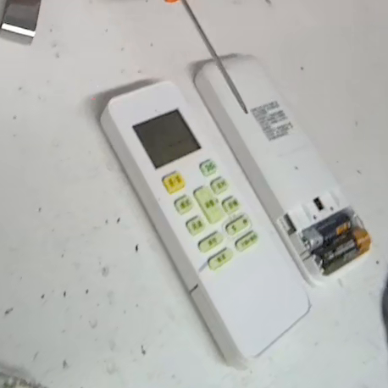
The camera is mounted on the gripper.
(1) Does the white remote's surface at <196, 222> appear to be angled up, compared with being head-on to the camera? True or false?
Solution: True.
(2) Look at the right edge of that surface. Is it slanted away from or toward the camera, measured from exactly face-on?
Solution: Away.
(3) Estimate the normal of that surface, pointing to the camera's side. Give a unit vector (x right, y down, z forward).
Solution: (0.49, -0.45, -0.74)
